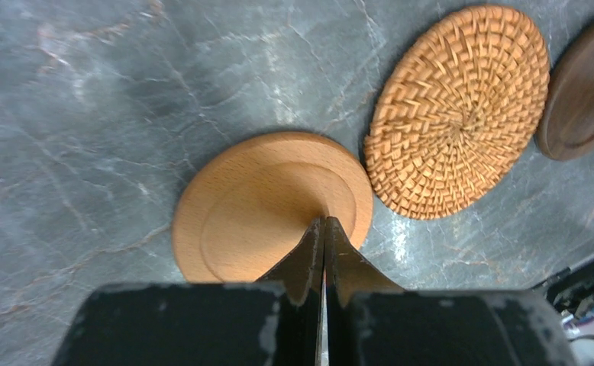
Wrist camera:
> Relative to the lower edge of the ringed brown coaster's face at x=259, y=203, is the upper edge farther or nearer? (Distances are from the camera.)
nearer
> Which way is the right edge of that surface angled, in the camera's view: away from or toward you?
away from me
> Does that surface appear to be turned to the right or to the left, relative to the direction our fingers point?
to the right
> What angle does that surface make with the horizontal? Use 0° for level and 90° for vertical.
1°
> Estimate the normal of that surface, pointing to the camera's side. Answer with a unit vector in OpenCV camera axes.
x=0.32, y=0.48, z=-0.82
